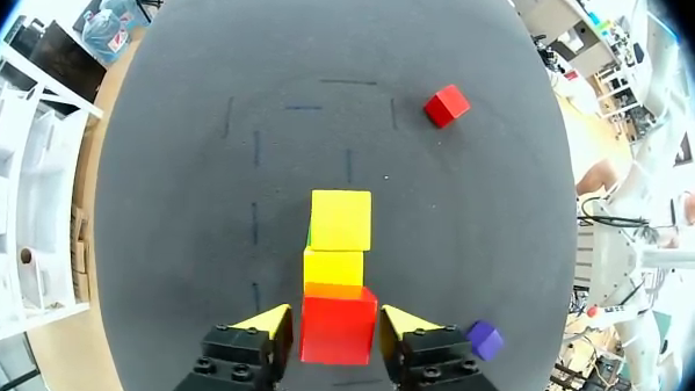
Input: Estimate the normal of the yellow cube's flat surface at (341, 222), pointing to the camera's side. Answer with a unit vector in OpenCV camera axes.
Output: x=0.15, y=-0.14, z=-0.98
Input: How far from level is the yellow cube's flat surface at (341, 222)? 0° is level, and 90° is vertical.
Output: 1 degree
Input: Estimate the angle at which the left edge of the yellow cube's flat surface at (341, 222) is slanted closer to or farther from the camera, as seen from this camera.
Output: Closer by 8 degrees
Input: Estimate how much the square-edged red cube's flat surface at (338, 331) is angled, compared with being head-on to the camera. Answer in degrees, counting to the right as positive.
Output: 4
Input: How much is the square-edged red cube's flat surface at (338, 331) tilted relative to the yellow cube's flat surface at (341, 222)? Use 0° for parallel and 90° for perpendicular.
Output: 4 degrees
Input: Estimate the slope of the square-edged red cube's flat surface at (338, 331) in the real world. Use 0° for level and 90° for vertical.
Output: 4 degrees
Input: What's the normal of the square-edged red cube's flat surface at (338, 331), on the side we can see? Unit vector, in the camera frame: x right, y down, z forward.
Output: x=0.10, y=-0.09, z=-0.99
